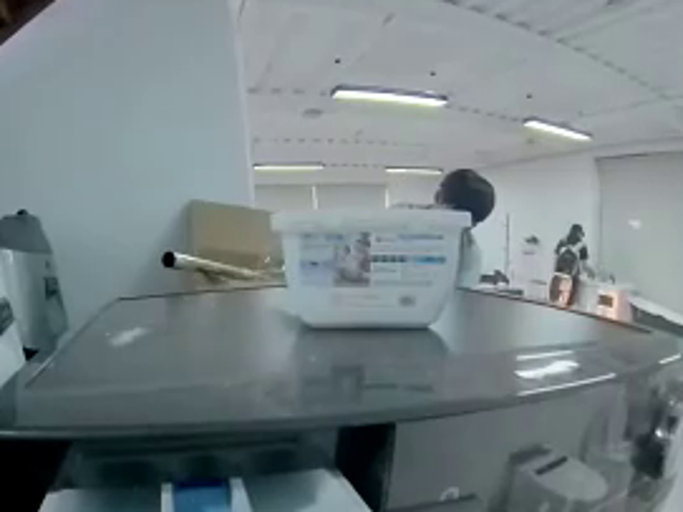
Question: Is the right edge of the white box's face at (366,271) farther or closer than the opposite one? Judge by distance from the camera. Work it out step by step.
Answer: Normal (right, down, forward): [0.12, 0.10, -0.99]
Result: Farther

